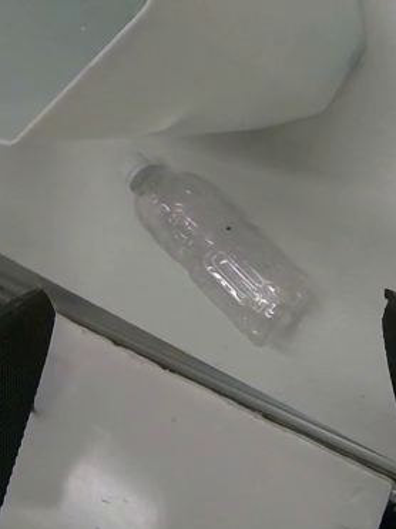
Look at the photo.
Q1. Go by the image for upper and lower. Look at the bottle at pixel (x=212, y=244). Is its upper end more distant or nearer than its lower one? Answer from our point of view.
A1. more distant

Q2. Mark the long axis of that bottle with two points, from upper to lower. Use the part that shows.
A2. (x=130, y=161) and (x=293, y=326)

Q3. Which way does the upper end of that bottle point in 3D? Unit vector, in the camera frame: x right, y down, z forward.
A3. [-0.62, -0.66, 0.42]

